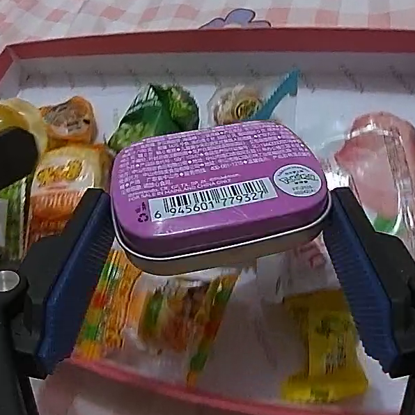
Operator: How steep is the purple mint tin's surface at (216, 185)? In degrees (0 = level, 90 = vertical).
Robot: 11°
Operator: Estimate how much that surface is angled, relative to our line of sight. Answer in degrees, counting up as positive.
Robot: 37
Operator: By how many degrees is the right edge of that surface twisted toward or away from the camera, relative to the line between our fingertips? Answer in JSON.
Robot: {"direction": "toward", "degrees": 4}
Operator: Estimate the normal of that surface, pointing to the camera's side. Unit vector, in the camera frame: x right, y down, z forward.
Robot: [-0.08, -0.55, -0.83]
